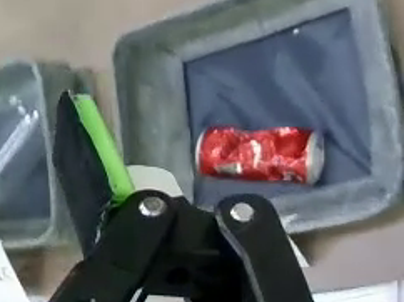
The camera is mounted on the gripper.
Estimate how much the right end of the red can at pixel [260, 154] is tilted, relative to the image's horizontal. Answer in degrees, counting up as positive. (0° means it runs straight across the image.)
-3
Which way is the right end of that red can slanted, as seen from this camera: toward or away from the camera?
Toward.
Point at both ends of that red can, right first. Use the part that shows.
[324, 157] and [195, 150]
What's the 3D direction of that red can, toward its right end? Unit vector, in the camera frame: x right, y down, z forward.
(0.91, 0.09, -0.40)
